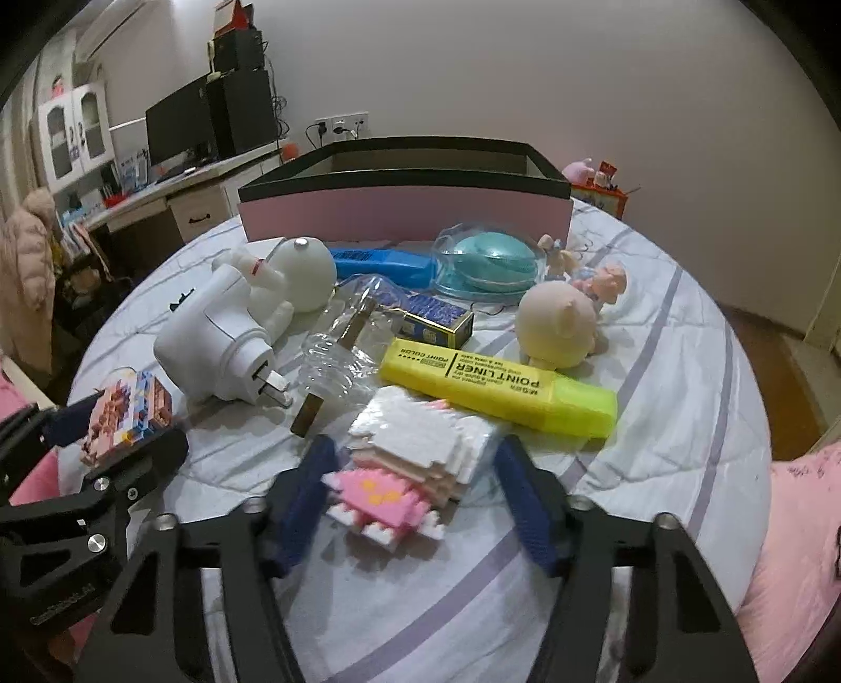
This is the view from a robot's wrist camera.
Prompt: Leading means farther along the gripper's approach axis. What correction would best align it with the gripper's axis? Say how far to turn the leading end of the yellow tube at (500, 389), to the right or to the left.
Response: Turn it to the right by 65 degrees

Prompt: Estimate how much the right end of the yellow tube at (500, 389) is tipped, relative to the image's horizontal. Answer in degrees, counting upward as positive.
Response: -16

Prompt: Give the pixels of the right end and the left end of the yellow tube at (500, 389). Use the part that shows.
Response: (615, 422) and (383, 355)

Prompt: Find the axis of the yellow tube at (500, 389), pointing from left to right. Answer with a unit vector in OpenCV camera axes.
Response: x=0.90, y=0.23, z=-0.36

